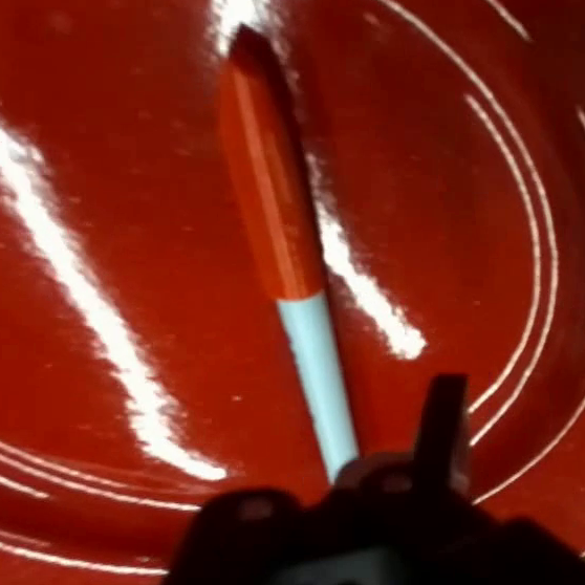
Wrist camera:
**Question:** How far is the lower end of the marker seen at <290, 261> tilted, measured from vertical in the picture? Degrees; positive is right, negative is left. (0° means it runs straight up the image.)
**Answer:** 15

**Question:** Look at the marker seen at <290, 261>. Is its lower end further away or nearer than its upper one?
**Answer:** Further away

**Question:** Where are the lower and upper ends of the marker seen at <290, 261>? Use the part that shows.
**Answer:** <345, 473> and <230, 31>

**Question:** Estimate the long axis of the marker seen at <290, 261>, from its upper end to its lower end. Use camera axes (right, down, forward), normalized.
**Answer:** [0.19, 0.78, 0.59]

